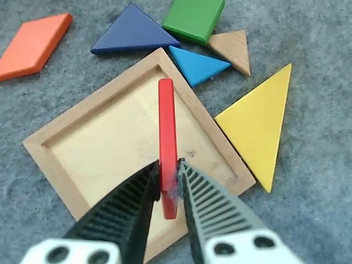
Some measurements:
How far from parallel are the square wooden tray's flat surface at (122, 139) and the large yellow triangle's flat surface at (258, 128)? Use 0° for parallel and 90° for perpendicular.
2°.

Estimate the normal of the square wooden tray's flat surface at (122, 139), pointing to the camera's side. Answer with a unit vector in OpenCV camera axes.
x=0.04, y=-0.01, z=-1.00

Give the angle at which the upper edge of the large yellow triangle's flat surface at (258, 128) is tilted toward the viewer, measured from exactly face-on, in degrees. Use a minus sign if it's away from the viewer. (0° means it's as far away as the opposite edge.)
-1

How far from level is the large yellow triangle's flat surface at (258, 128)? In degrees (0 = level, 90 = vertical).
3°.

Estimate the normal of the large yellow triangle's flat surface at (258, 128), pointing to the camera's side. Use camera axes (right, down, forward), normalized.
x=0.01, y=0.00, z=-1.00

